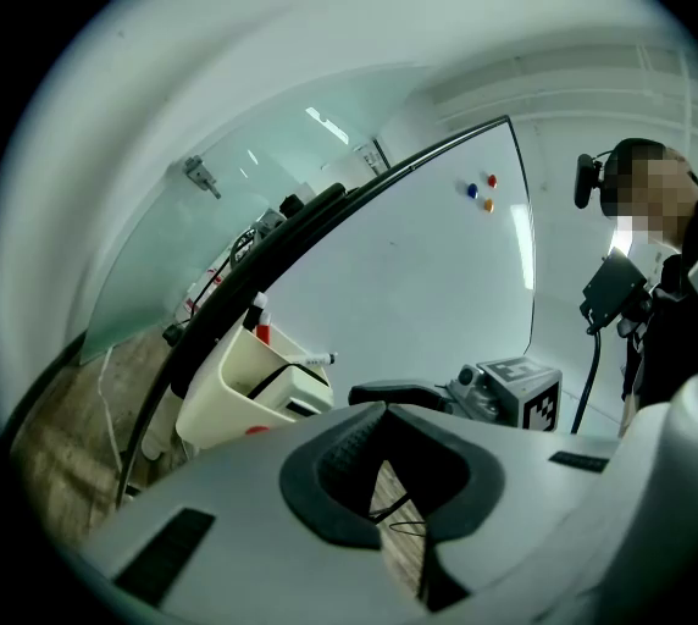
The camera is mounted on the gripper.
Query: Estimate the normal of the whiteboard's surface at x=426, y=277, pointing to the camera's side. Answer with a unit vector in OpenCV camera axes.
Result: [0.37, 0.30, -0.88]
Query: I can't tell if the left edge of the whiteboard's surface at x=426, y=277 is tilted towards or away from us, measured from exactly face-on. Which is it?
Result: towards
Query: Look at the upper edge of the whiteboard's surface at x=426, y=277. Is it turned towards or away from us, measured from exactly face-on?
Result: towards
